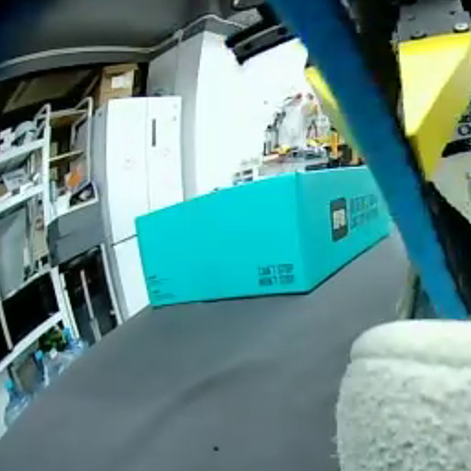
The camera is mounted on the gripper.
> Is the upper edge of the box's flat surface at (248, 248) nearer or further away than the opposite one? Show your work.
Normal (right, down, forward): x=-0.59, y=0.20, z=-0.78
Result: Nearer
